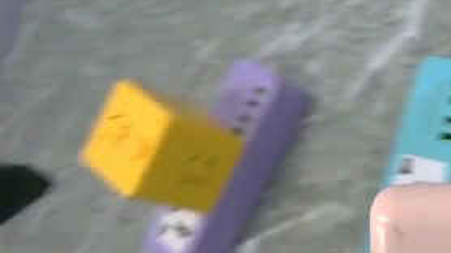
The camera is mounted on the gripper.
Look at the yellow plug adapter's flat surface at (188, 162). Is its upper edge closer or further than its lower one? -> Closer
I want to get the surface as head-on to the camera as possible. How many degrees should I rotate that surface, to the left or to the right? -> Turn it 31° left
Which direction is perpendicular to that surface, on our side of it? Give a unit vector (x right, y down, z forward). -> (0.50, 0.39, -0.77)
